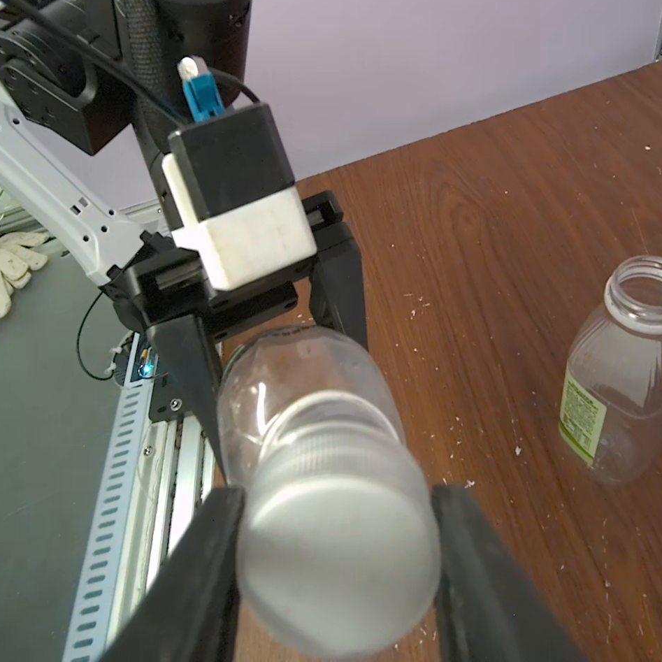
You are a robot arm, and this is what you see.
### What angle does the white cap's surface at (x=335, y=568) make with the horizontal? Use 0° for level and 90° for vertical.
56°

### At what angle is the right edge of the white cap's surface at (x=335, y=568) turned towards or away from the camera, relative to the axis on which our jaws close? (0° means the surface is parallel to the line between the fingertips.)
1° away

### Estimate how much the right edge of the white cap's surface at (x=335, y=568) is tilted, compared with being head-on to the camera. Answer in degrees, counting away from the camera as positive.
3

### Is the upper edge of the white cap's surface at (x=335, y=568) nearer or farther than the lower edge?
nearer

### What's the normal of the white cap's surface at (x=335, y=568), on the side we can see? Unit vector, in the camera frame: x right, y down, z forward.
[0.04, 0.30, -0.95]

